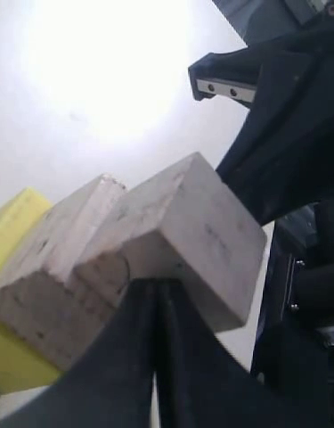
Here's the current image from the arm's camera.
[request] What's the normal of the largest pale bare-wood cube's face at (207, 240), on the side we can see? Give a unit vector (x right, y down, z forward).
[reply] x=0.68, y=-0.35, z=-0.64
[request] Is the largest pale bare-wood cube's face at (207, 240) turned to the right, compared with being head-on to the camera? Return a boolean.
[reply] true
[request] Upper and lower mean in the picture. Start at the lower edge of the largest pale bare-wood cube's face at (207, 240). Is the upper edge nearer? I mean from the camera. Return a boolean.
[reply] false
